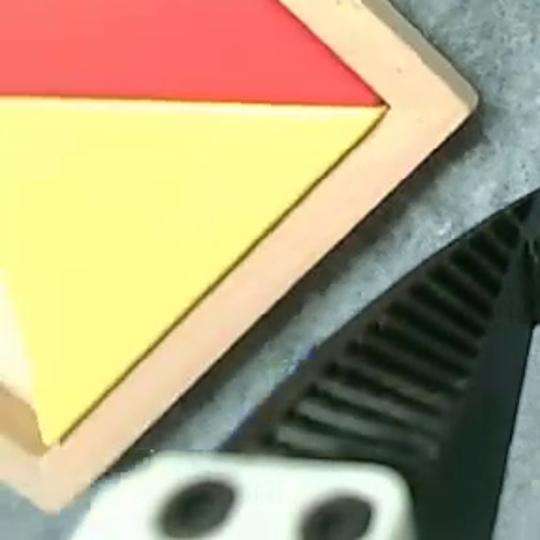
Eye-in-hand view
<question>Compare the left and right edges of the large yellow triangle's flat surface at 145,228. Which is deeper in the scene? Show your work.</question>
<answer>Normal (right, down, forward): [-0.39, 0.47, -0.80]
Result: left</answer>
